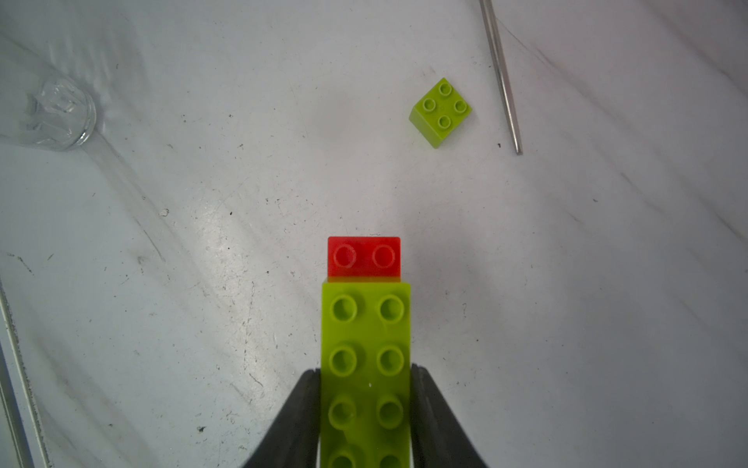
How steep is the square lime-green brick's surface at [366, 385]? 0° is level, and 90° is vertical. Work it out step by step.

Normal (right, down, forward): x=0.01, y=-0.12, z=-0.99
Up: x=0.05, y=-0.03, z=-1.00
Result: 6°

